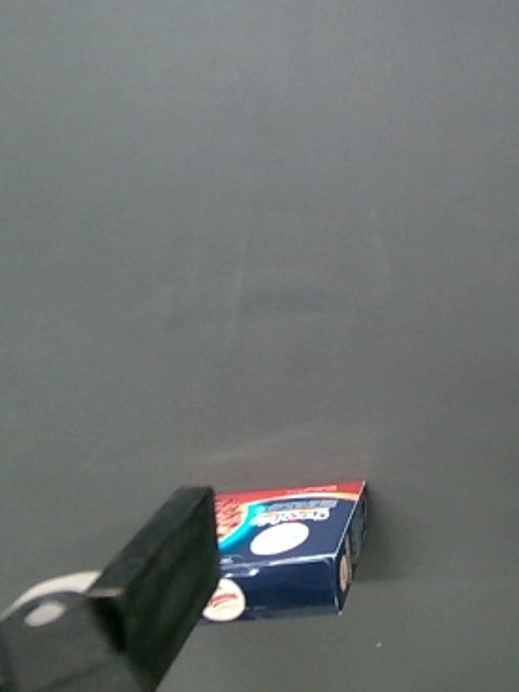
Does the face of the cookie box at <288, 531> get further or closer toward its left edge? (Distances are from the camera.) Further.
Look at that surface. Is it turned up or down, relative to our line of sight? Up.
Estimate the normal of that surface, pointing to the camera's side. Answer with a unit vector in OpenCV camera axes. (-0.15, -0.97, -0.20)
